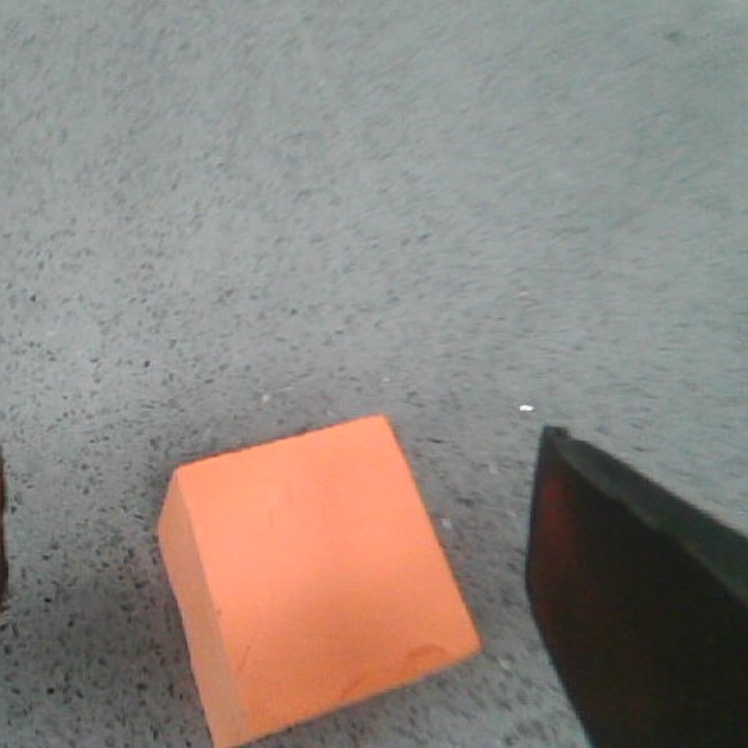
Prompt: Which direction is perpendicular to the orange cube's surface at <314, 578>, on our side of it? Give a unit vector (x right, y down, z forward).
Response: (0.29, -0.46, -0.84)

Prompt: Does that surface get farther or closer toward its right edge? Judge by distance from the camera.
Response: farther

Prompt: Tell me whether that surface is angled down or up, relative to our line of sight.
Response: up

